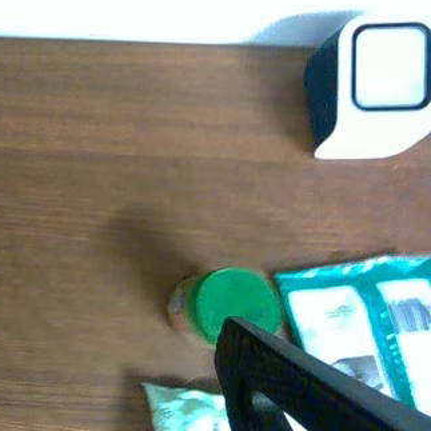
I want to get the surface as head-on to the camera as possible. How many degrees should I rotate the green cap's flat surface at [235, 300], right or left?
turn it left by 22°

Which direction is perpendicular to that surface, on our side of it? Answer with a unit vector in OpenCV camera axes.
[0.34, -0.22, -0.92]

